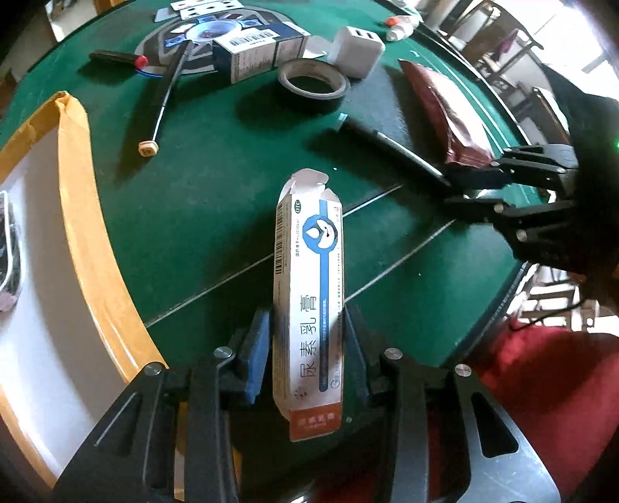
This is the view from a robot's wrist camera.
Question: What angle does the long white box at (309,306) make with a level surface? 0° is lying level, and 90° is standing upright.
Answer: 0°

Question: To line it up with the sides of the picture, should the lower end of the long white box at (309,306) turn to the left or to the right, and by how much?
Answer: Turn it to the right by 1°

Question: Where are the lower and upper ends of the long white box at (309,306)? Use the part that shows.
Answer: (307,441) and (310,168)

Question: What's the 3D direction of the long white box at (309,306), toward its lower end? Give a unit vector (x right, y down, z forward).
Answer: x=-0.01, y=0.98, z=-0.20

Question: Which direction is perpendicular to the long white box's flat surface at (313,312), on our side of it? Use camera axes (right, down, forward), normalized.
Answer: x=0.44, y=-0.18, z=-0.88

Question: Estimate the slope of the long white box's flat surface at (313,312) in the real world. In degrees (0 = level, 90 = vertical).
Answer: 15°

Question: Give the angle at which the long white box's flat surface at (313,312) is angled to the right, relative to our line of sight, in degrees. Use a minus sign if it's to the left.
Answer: 27

